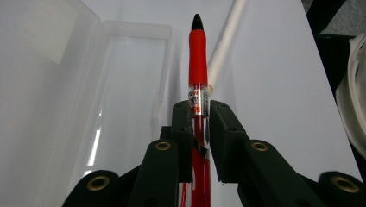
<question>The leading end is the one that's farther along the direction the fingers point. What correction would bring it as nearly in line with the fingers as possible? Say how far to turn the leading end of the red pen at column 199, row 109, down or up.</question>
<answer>turn it 59 deg down</answer>
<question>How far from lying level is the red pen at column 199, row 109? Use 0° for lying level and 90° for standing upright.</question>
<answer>6 deg</answer>
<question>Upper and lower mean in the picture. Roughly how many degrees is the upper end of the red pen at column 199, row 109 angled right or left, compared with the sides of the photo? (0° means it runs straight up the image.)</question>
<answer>2 deg left</answer>
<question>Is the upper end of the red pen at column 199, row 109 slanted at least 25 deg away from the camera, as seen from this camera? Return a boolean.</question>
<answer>false</answer>
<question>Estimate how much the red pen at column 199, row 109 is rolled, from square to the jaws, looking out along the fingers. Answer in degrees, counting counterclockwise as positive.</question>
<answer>1</answer>
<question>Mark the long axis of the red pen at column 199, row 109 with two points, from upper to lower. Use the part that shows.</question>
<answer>column 196, row 14 and column 203, row 206</answer>
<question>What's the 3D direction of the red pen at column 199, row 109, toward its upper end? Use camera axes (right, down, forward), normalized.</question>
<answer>[-0.02, -0.97, 0.23]</answer>
